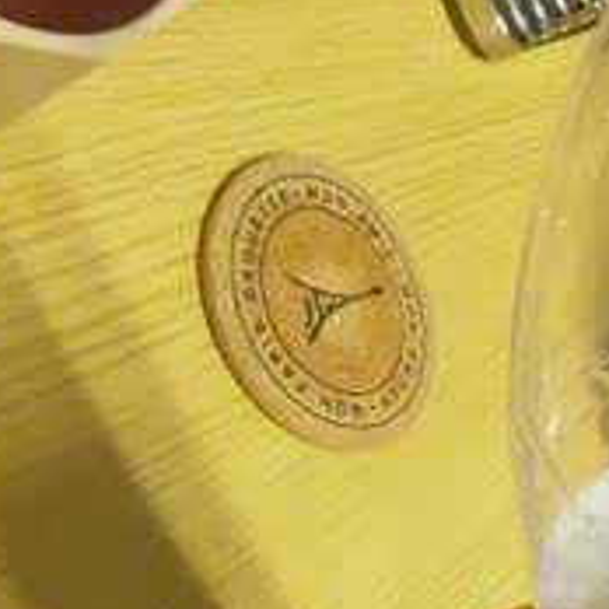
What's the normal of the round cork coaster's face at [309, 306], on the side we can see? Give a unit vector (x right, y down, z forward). [0.57, -0.38, -0.73]
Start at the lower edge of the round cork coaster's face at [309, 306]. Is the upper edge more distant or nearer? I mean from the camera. More distant
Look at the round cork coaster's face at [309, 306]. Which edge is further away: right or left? Right
